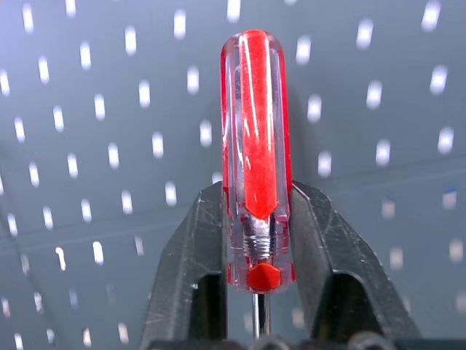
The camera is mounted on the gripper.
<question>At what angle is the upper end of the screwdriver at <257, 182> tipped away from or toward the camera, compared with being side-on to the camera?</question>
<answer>1 deg away from the camera</answer>
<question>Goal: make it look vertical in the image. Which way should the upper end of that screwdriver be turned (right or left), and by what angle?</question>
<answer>Turn it 2 deg right</answer>
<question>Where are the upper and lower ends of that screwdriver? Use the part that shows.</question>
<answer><252, 30> and <262, 337></answer>
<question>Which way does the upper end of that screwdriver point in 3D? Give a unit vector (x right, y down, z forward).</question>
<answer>(-0.03, -1.00, 0.05)</answer>
